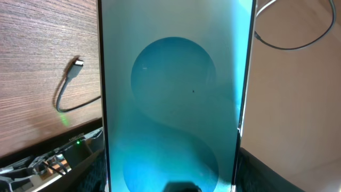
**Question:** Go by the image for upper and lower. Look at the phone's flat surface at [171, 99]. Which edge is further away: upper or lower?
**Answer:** Lower

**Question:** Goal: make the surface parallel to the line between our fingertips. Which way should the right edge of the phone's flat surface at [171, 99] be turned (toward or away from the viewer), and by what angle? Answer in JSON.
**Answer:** {"turn": "none", "degrees": 0}

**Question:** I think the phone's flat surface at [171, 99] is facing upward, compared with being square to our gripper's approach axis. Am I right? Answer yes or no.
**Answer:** Yes

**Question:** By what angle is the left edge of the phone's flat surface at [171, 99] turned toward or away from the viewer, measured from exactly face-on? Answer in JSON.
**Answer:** {"direction": "toward", "degrees": 1}

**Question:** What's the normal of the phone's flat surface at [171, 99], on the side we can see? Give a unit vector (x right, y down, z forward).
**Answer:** (0.00, 0.19, -0.98)

